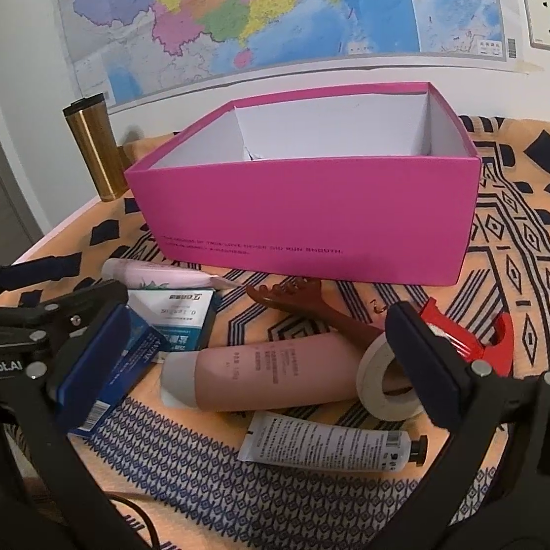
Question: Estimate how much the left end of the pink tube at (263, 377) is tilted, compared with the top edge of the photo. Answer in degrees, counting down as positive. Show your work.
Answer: Ends: left (160, 382); right (364, 361)
Result: 6

